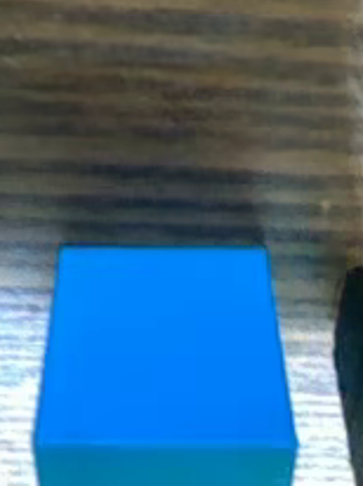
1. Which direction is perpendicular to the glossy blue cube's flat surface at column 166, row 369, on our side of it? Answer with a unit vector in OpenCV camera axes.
[0.04, -0.71, -0.71]
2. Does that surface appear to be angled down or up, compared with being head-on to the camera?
up
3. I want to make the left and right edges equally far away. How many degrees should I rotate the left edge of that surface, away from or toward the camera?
turn it 2 deg away from the camera
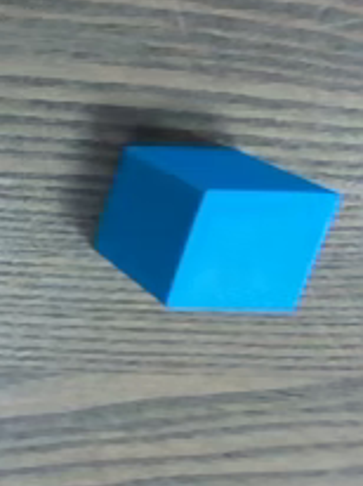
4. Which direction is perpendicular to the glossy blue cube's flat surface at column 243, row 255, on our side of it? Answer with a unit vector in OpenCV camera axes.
[0.55, 0.40, -0.73]
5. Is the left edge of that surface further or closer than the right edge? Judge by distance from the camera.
closer
